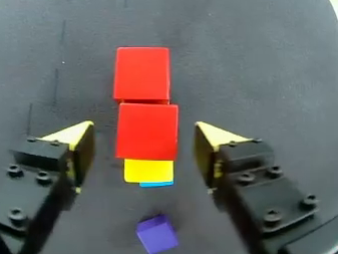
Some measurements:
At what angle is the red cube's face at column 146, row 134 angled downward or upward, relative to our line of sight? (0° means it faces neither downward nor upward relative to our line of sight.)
down by 6 deg
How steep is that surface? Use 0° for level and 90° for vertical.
9 deg
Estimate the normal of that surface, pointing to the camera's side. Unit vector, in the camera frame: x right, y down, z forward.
(0.09, 0.08, -0.99)
